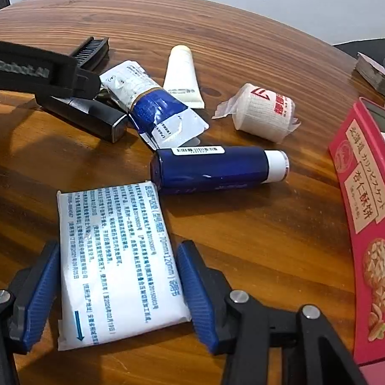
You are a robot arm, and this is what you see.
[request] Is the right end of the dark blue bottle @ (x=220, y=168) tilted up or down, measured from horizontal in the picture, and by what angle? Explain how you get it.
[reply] Ends: right (x=288, y=164); left (x=150, y=174)
Result: up by 4 degrees
